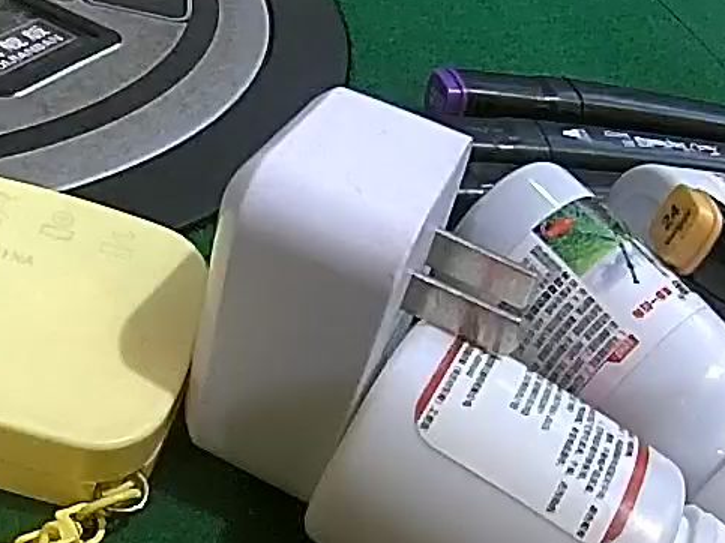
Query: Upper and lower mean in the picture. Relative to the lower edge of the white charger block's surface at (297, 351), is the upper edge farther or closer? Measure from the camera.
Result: closer
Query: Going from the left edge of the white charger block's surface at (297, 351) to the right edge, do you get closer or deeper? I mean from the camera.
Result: closer
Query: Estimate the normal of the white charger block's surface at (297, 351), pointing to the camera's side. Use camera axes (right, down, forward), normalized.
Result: [-0.25, 0.50, -0.83]
